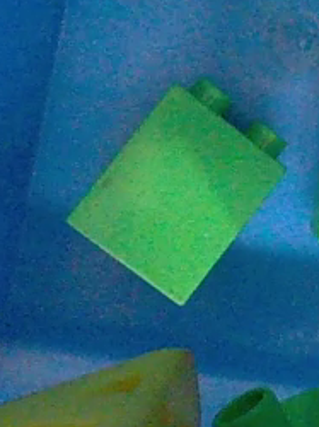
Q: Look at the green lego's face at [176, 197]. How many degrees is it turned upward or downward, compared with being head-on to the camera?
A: downward by 7°
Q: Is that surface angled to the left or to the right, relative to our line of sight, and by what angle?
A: to the left by 4°
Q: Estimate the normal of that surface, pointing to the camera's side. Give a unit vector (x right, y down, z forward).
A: (-0.10, 0.15, -0.98)
